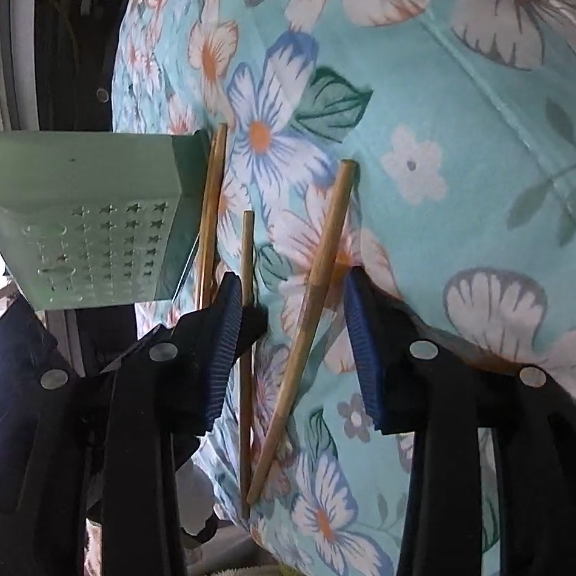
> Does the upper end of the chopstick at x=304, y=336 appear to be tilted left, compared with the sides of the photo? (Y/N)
N
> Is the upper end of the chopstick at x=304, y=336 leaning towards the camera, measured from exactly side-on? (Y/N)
Y
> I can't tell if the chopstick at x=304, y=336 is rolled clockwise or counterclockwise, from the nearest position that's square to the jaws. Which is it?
clockwise
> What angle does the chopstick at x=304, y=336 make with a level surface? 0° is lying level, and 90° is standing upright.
1°
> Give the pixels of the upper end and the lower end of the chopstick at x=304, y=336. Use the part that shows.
x=350, y=159 and x=250, y=508
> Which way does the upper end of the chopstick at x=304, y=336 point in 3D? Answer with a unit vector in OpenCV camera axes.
(0.17, -0.79, -0.59)
